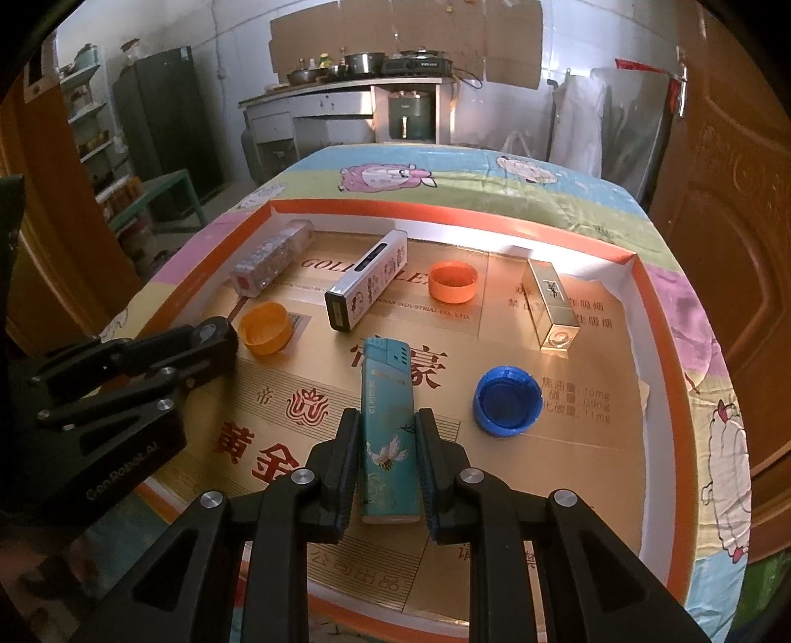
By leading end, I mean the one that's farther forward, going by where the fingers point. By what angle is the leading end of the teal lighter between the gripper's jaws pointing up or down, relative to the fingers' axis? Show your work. Ends: upper (384, 337); lower (391, 523)
Axis, lower to upper (right, down, forward): x=-0.05, y=-0.73, z=0.68
Fingers: x=-0.02, y=-0.20, z=0.98
Result: 35° up
